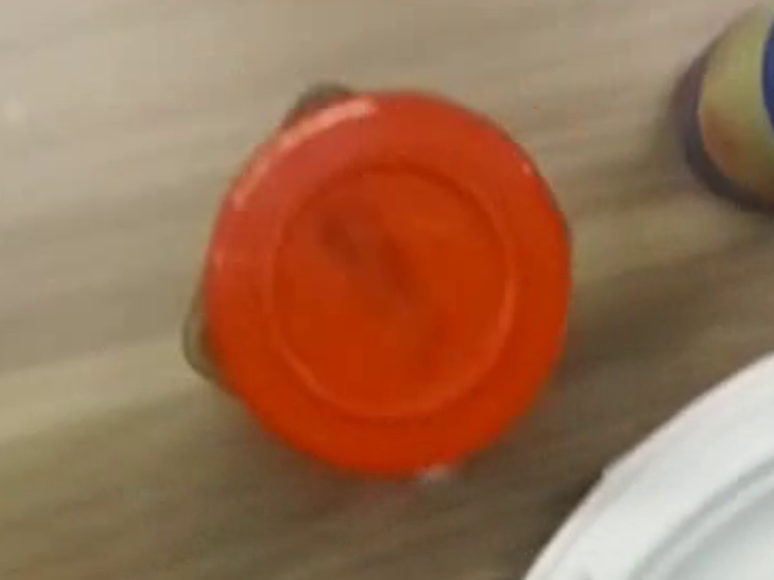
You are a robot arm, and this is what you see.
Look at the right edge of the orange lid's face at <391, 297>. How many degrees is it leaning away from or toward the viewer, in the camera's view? 5 degrees away
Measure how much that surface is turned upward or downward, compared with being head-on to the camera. 1 degree up
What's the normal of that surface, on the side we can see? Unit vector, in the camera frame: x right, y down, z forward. [0.08, -0.03, -1.00]
